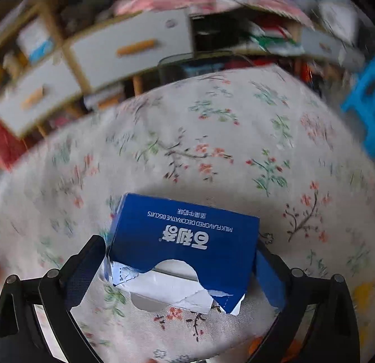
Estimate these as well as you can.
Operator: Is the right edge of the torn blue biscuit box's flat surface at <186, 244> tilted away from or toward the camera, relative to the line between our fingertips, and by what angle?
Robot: toward the camera by 6°
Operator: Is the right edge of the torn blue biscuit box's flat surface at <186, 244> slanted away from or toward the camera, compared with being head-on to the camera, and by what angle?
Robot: toward the camera by 1°
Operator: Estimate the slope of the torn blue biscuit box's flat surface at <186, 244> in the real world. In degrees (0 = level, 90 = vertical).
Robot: 3°
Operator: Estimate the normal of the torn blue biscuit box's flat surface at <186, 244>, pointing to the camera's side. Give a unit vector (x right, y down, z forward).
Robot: (-0.02, -0.41, -0.91)
